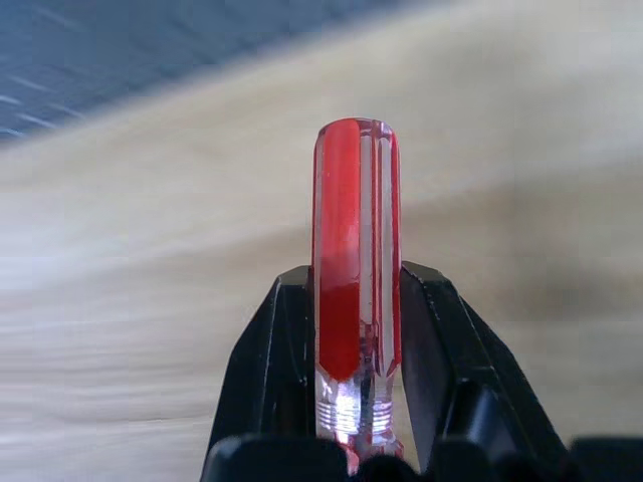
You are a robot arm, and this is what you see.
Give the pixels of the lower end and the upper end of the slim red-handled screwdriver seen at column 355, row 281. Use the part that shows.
column 355, row 458 and column 354, row 117
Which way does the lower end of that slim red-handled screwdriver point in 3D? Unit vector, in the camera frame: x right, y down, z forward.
[-0.01, 0.98, -0.18]
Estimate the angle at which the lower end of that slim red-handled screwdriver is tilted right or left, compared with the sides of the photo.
0°.
